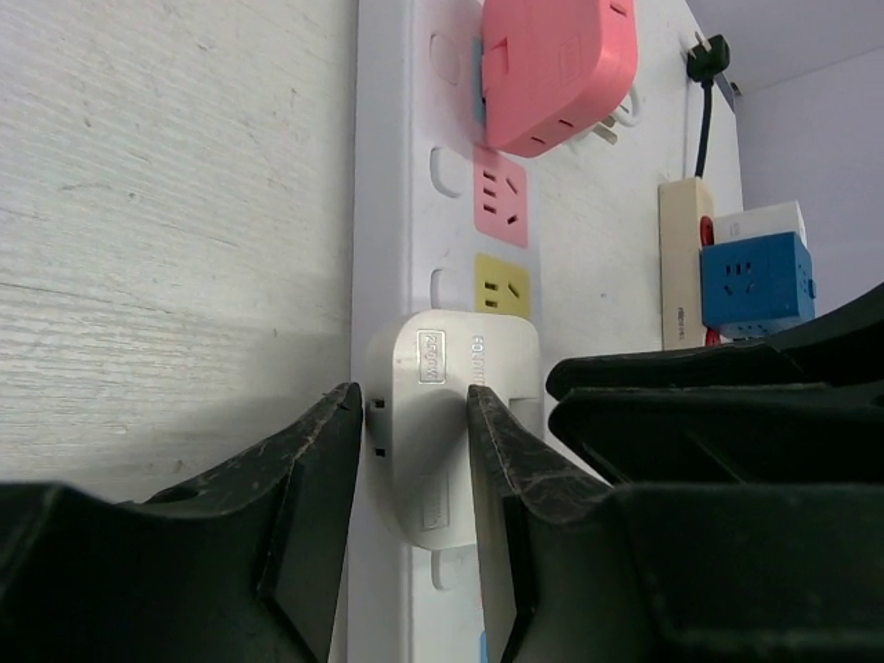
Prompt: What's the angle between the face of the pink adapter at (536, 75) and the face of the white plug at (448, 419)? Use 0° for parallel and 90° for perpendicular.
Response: 87°

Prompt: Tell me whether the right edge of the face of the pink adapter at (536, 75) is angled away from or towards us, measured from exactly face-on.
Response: Towards us

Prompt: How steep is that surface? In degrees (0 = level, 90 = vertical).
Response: 78°

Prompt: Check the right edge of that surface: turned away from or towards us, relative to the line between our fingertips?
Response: Towards us

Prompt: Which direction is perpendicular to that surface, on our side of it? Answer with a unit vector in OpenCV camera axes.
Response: x=-0.79, y=0.06, z=-0.61

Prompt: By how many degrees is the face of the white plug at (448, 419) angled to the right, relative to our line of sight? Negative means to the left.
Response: 35

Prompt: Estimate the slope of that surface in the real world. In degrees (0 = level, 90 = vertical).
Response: 15°

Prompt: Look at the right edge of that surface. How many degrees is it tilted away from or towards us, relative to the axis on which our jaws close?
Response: Away from us by 33°

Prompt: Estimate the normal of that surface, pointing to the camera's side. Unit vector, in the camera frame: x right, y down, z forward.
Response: x=0.56, y=-0.07, z=-0.83

